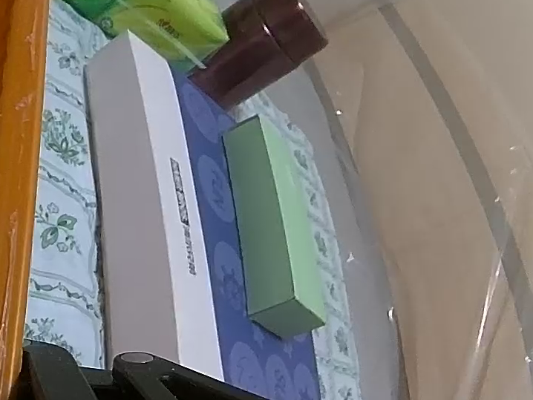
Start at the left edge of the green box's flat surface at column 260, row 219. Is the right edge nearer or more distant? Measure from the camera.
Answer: Nearer.
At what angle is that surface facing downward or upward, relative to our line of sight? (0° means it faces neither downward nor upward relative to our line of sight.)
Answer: Upward by 27 deg.
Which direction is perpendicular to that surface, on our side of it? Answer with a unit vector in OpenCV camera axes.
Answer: x=-0.37, y=-0.45, z=-0.81
